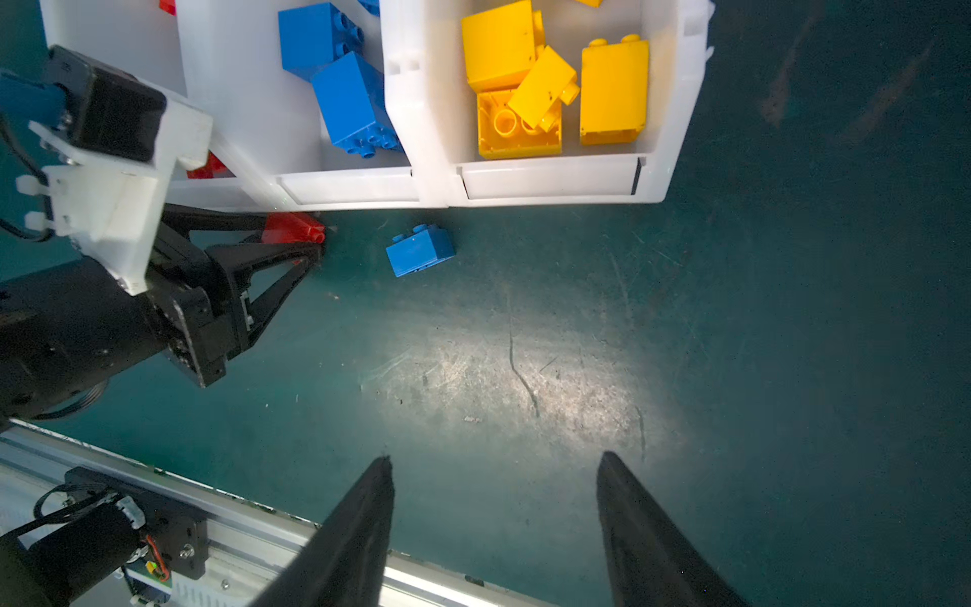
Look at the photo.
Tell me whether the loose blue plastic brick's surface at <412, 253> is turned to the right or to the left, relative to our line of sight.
left
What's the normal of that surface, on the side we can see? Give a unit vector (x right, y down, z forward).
x=-0.21, y=0.15, z=-0.97
